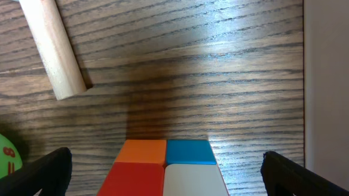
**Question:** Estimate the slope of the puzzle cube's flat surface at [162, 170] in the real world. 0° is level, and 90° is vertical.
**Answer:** 90°.

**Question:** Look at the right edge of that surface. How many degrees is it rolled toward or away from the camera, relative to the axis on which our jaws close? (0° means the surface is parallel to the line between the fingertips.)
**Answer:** 1° toward.

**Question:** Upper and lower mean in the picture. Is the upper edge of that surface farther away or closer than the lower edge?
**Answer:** Farther away.

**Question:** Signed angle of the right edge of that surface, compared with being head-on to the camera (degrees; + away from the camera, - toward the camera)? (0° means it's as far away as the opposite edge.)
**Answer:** -2

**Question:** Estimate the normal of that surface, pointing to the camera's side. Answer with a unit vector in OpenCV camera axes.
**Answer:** x=0.00, y=-0.97, z=-0.24

